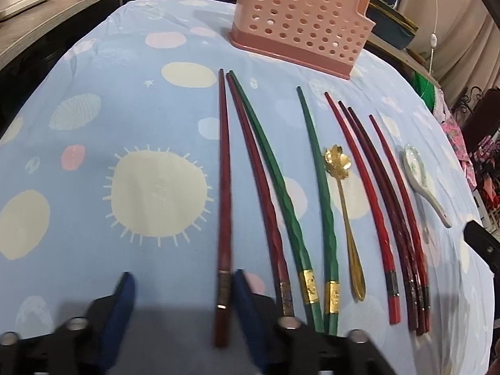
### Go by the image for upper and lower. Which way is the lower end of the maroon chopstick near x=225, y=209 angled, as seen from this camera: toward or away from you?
Toward

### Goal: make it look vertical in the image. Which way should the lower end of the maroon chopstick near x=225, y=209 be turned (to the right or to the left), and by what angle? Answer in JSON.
{"turn": "none", "degrees": 0}

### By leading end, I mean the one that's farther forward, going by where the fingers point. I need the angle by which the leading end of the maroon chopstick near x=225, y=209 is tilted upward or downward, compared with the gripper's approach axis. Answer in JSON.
{"direction": "up", "degrees": 48}

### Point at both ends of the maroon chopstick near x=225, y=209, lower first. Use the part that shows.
x=219, y=348 and x=221, y=69

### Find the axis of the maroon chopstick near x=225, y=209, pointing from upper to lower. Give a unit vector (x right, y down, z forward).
x=0.05, y=0.84, z=-0.55

